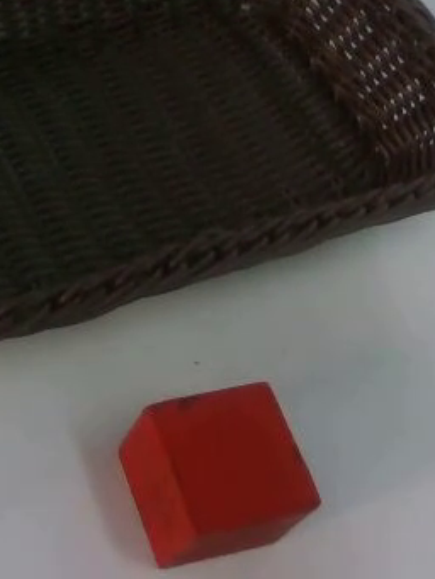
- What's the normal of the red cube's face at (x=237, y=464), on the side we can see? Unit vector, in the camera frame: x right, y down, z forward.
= [0.29, -0.46, -0.84]
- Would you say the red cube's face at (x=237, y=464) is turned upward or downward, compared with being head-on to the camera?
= Up.
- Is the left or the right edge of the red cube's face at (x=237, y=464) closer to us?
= The left edge.
